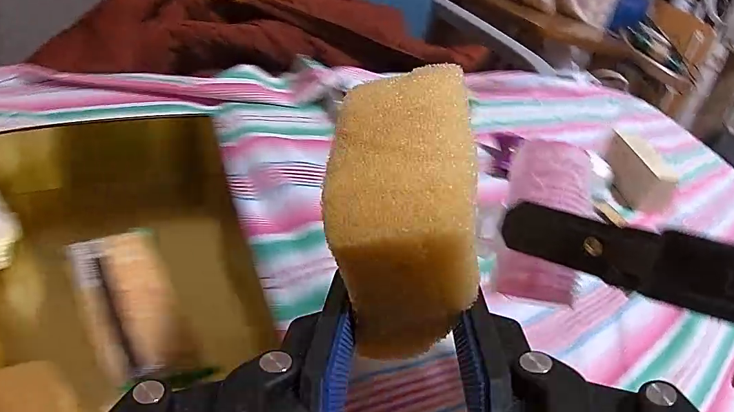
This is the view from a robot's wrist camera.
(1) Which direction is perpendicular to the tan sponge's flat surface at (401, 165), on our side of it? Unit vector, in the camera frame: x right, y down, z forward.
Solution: x=-0.13, y=-0.60, z=-0.79
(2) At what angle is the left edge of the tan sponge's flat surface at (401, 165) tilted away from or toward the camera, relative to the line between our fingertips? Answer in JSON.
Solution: {"direction": "away", "degrees": 4}
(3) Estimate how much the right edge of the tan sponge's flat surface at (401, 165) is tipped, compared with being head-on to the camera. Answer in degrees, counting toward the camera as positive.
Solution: 5
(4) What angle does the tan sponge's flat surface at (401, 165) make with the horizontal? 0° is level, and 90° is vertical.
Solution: 23 degrees
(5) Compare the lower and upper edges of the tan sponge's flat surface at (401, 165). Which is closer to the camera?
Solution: the lower edge
